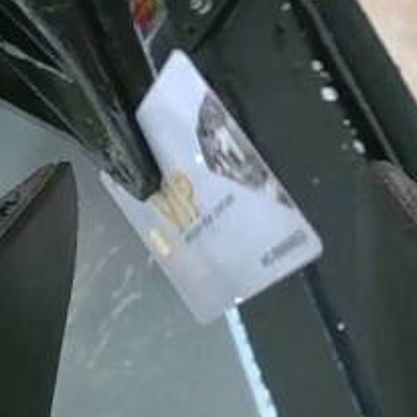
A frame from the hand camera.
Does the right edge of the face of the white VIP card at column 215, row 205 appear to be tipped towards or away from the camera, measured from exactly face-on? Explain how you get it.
Normal (right, down, forward): [-0.76, 0.47, -0.46]
Result: towards the camera
